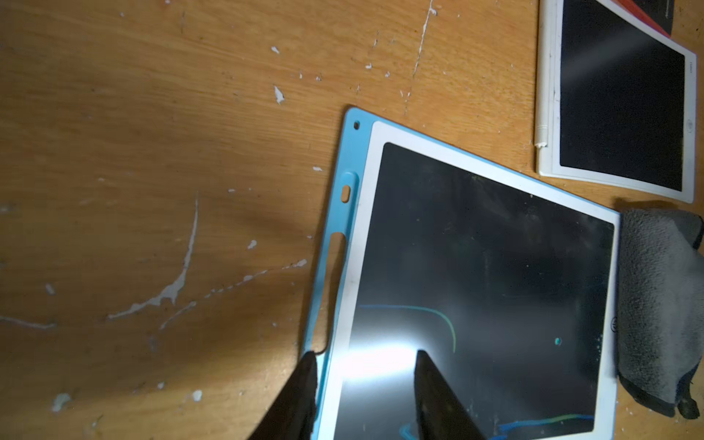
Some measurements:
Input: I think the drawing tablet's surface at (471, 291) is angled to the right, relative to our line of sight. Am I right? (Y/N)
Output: Y
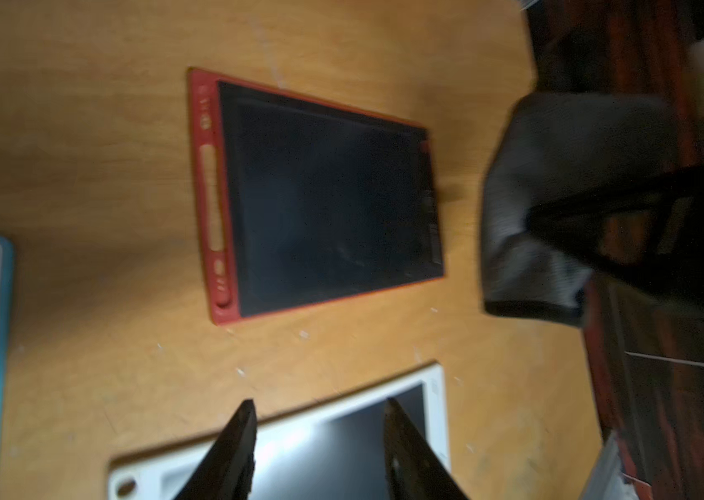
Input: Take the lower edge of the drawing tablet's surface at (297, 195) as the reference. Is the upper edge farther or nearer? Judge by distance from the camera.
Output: farther
